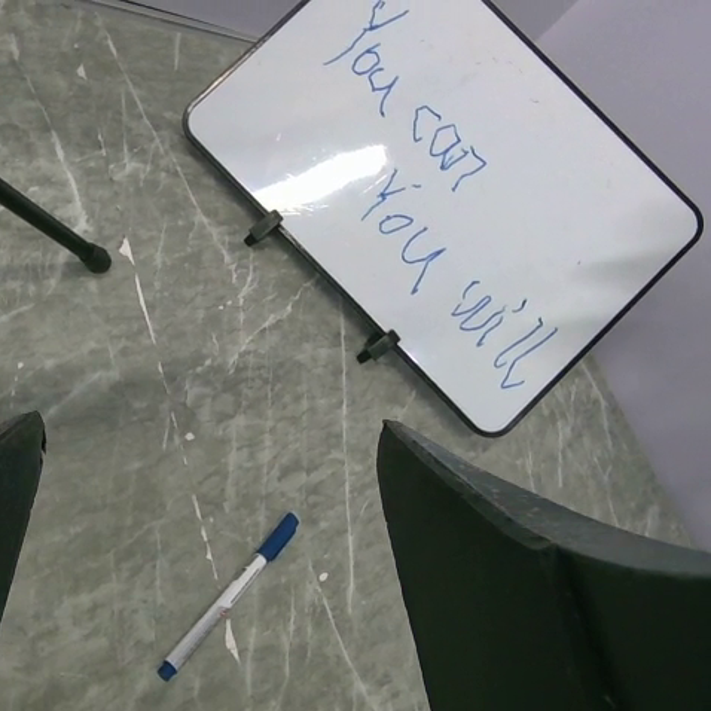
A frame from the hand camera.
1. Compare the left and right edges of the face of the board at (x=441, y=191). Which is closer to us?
Left
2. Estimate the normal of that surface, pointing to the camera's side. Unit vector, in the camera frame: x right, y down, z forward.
(0.21, -0.06, -0.98)
